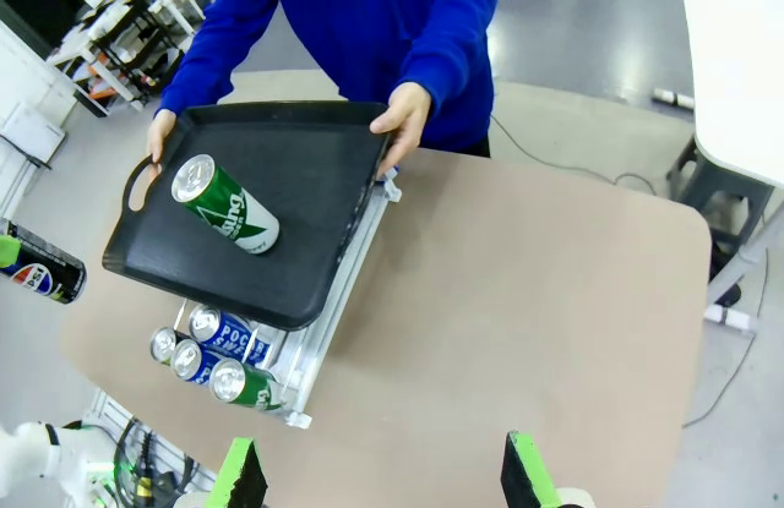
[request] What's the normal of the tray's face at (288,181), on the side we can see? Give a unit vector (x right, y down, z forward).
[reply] x=-0.30, y=-0.39, z=-0.87
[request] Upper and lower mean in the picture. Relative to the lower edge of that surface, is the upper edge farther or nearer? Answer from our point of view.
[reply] farther
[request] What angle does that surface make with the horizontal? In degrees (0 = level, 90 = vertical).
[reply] 3°
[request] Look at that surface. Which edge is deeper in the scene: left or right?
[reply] left
